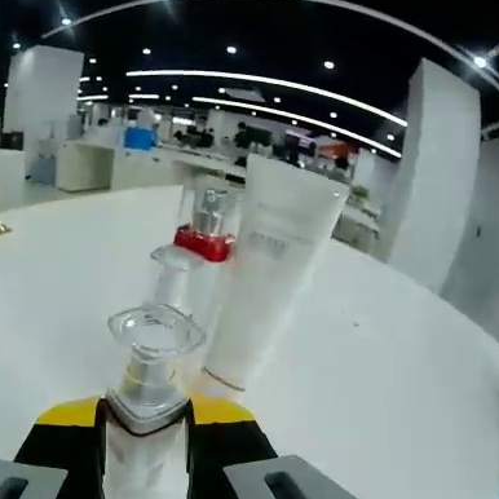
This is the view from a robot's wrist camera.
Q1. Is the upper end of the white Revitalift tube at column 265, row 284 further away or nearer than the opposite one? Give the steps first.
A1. Ends: upper column 302, row 168; lower column 213, row 395
Axis, lower to upper (right, down, forward): (0.31, -0.90, -0.30)
Result: Nearer.

